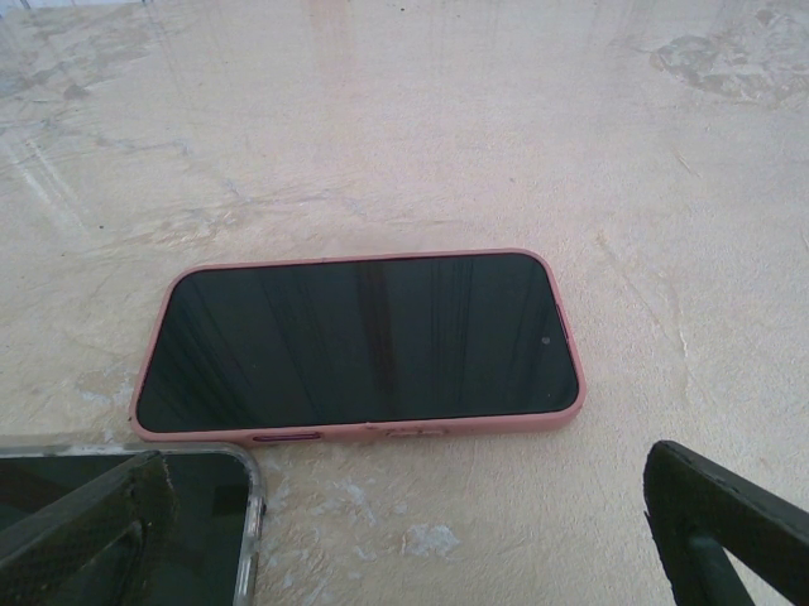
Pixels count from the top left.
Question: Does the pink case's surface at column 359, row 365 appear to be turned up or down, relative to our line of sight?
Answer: up

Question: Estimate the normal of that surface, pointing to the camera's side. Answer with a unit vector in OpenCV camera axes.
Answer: [-0.03, -0.60, -0.80]

